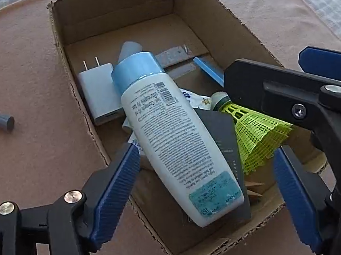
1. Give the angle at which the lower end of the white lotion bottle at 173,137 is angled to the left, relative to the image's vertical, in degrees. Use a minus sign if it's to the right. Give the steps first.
Ends: lower 221,217; upper 130,55
Result: -29
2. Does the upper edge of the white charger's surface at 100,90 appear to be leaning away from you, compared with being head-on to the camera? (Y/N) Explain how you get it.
Normal (right, down, forward): [0.21, -0.29, -0.93]
Result: Y
